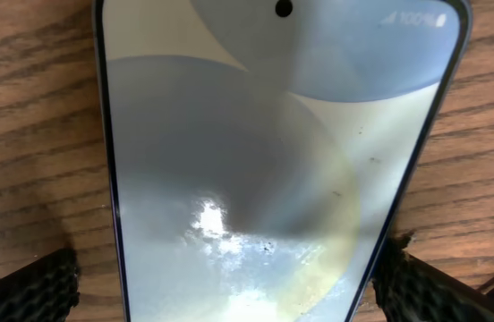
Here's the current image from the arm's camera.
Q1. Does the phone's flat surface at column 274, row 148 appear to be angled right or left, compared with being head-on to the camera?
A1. right

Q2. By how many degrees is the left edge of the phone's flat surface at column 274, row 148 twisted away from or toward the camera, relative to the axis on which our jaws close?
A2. away by 1°

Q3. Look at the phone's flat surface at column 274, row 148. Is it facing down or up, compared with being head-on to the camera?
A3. down

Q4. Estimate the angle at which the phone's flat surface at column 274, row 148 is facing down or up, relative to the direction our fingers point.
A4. down by 1°

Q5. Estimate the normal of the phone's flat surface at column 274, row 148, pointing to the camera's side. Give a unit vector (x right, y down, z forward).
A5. [0.07, 0.45, -0.89]

